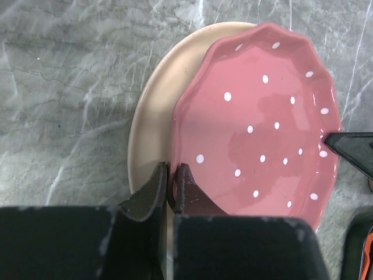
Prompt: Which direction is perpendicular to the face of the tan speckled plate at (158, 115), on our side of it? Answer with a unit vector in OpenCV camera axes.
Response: (0.45, 0.06, -0.89)

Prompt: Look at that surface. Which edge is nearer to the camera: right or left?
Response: left

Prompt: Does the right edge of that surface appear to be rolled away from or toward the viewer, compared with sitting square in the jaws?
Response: away

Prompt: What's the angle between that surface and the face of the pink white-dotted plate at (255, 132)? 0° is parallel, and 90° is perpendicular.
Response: 4 degrees

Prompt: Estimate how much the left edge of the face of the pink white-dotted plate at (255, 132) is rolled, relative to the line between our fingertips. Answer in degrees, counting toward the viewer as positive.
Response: 30

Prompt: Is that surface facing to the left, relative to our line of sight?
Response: no

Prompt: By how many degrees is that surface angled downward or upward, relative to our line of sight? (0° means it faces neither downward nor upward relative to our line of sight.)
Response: down by 6 degrees

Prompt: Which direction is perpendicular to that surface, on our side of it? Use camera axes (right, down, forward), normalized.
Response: (0.49, 0.09, -0.86)

